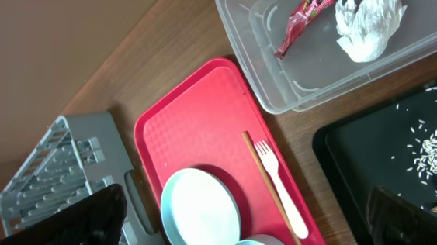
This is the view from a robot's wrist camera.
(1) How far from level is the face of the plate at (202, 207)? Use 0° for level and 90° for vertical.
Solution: 0°
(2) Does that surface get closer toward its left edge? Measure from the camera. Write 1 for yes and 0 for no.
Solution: 0
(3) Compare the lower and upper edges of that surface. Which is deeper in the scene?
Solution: lower
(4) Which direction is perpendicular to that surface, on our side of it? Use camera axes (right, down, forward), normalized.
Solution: x=-0.58, y=0.07, z=-0.81
